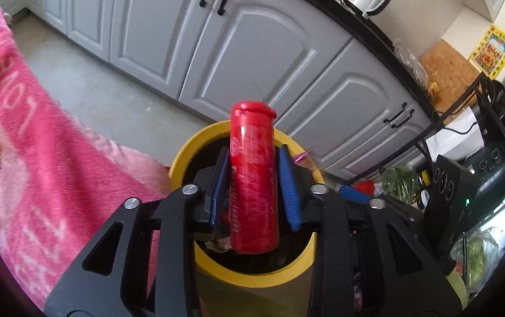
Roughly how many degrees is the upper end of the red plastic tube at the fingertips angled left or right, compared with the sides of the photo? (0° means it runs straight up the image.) 2 deg left.
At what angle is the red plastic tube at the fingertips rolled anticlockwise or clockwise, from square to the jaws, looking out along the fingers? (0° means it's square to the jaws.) 2 deg anticlockwise.
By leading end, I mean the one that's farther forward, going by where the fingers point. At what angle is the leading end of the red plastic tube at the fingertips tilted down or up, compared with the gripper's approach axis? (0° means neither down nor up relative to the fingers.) 50 deg up.
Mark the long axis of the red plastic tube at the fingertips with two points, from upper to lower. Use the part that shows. [250, 100] and [254, 254]
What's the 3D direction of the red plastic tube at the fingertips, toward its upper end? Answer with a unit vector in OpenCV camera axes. (-0.03, -0.98, 0.17)
